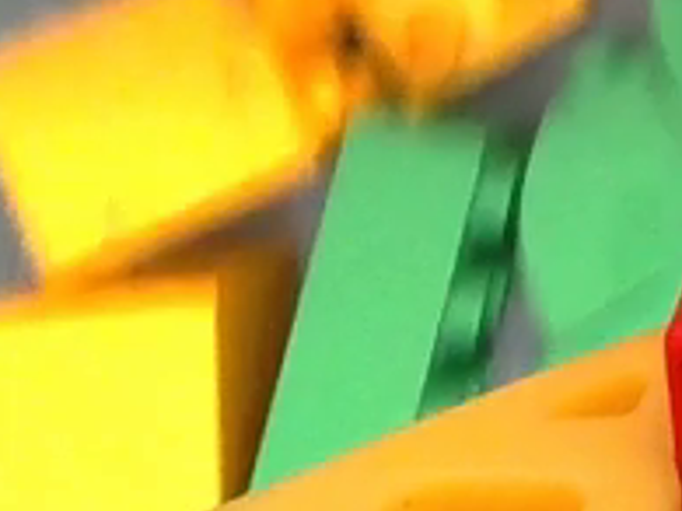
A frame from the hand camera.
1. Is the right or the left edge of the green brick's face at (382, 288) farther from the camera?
the left edge
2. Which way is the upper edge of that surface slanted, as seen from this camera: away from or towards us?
towards us
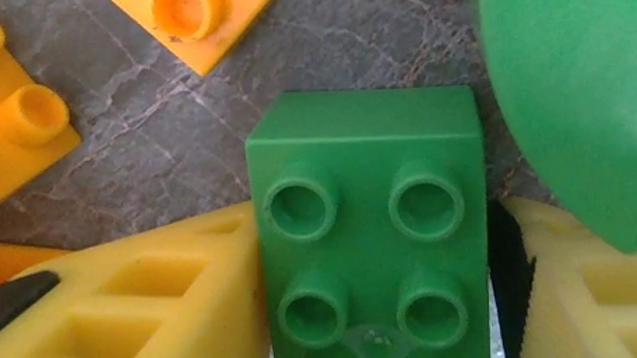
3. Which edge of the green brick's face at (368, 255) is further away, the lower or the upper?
the lower edge
